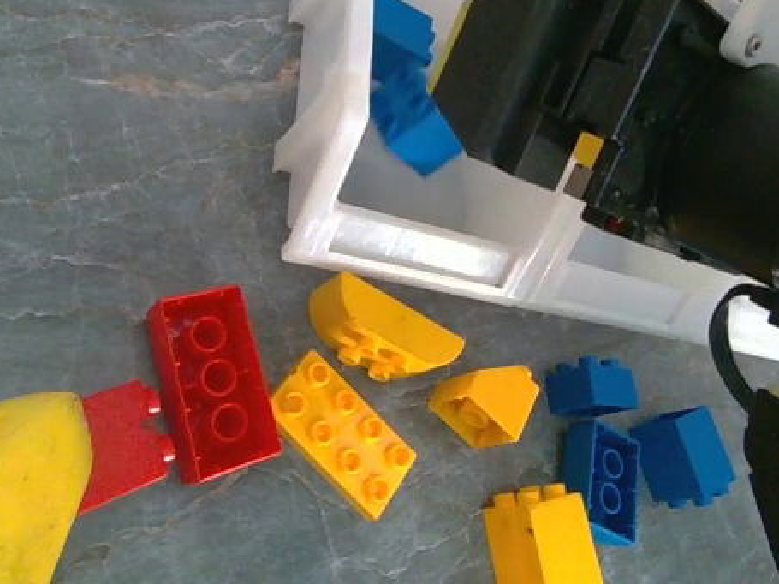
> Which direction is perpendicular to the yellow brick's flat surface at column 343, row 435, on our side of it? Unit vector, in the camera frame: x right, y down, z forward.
[0.50, -0.26, -0.83]
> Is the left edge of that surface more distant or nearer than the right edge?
Nearer.
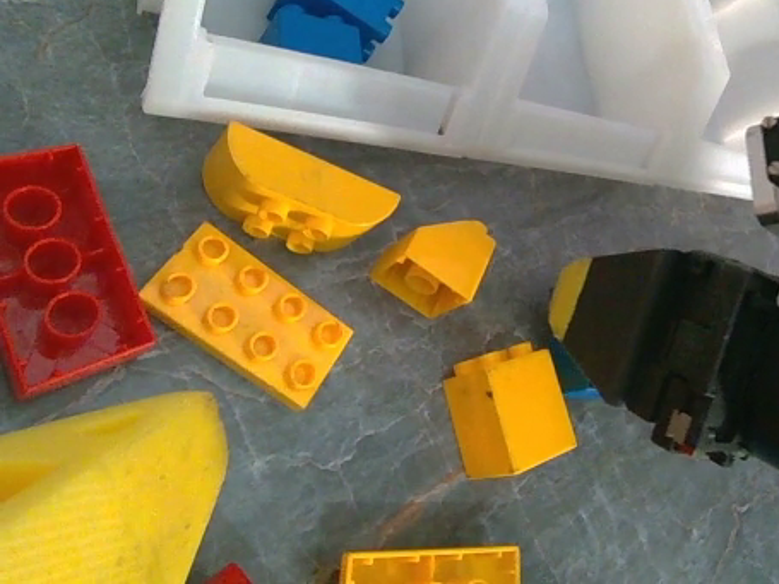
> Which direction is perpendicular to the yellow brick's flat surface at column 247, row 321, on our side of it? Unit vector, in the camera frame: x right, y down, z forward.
[0.44, -0.23, -0.87]
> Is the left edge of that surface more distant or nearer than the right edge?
Nearer.
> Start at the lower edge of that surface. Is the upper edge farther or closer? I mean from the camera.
Farther.
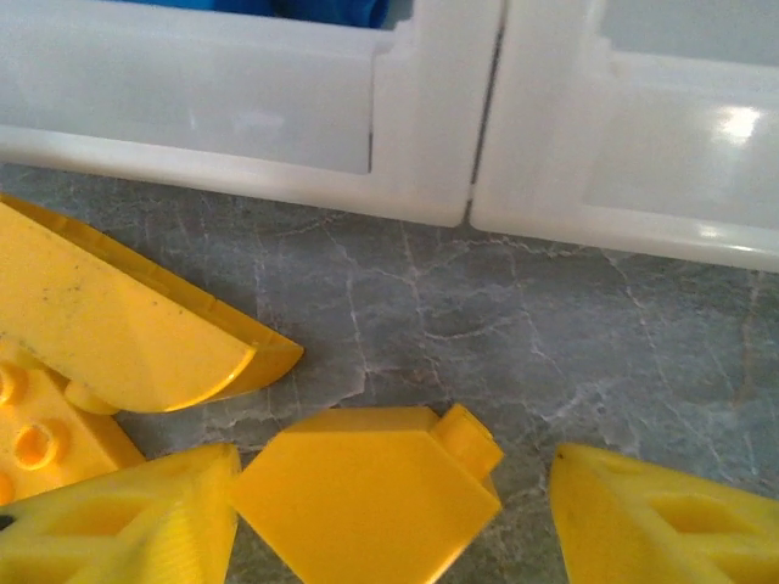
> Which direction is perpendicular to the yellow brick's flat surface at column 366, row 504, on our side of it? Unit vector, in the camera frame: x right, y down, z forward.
[-0.10, -0.11, -0.99]
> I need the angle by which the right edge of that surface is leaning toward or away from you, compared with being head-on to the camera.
Toward me by 9 deg.
